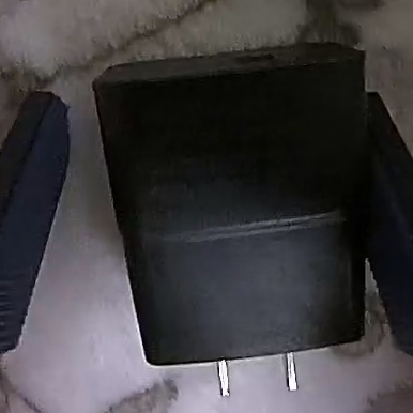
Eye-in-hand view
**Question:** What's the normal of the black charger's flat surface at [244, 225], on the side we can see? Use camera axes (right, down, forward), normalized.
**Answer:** [-0.04, 0.45, -0.89]

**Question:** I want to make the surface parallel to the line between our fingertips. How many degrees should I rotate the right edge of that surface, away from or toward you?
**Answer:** Turn it 4° away from me.

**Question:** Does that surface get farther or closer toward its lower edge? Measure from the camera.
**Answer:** Farther.

